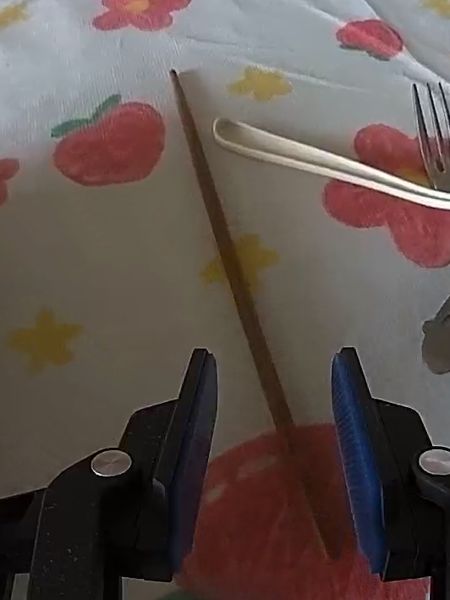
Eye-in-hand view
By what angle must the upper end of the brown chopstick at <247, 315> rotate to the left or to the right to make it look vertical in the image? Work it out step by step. Ends: upper <172, 69>; lower <330, 556>
Result: turn it right by 18°
